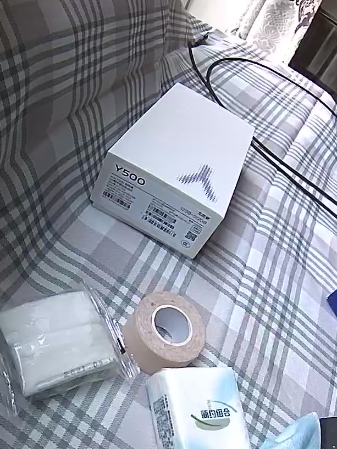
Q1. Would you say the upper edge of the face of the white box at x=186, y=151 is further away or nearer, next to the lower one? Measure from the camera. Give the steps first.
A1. Normal (right, down, forward): [0.41, -0.64, -0.65]
Result: further away

